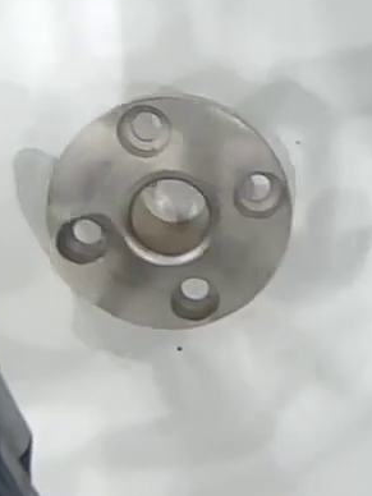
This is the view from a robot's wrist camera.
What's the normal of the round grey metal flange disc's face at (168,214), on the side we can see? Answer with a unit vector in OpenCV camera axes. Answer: [-0.06, 0.34, -0.94]
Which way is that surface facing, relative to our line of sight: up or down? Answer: Down.
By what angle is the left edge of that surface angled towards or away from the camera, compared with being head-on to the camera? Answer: Away from the camera by 6°.
